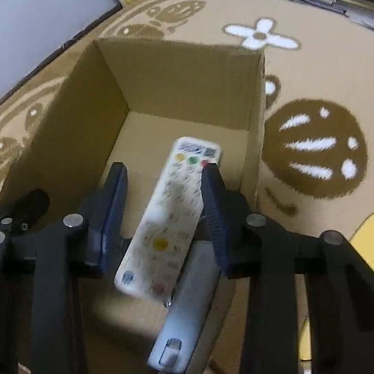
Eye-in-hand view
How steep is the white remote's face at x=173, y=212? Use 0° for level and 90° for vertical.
9°
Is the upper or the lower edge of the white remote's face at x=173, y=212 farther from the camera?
The upper edge
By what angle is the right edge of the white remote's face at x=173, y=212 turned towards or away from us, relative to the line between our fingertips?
Towards us by 6°
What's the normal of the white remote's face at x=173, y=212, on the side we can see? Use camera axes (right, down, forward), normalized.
(-0.02, -0.36, -0.93)
